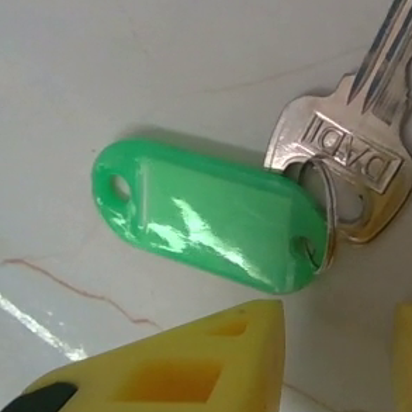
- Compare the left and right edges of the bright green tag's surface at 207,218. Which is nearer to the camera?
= the right edge
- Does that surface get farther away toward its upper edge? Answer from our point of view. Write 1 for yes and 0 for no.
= 0
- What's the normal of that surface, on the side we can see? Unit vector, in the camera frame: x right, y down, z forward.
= x=-0.53, y=0.25, z=-0.81
